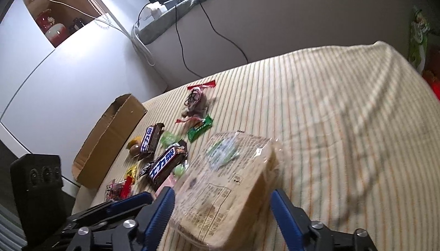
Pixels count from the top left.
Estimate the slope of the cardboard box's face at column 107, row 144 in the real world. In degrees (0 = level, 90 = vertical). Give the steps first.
Normal (right, down, forward): (0.83, 0.11, -0.55)
Up: (-0.46, -0.60, -0.66)
Result: 85 deg
